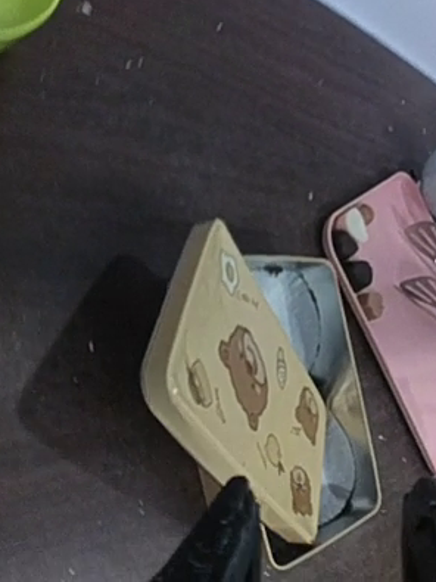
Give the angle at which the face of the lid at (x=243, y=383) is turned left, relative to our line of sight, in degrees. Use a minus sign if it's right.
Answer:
-65
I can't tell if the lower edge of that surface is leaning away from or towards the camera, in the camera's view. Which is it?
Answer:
towards
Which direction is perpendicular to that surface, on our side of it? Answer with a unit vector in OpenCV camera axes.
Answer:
x=0.88, y=-0.19, z=-0.43
